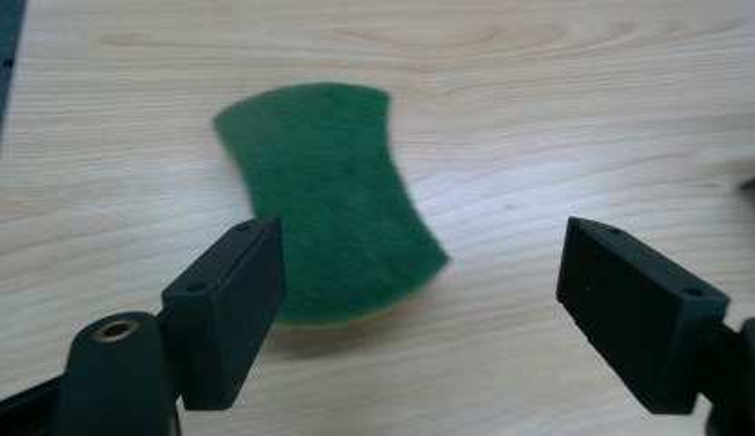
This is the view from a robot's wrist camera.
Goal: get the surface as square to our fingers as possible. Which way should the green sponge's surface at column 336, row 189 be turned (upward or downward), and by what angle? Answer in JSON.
{"turn": "down", "degrees": 40}
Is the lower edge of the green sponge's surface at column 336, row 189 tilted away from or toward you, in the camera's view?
toward
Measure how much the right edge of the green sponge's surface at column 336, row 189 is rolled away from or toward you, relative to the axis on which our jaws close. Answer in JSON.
{"direction": "away", "degrees": 9}
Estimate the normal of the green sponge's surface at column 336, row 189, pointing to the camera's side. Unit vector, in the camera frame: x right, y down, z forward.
x=0.14, y=-0.36, z=-0.92
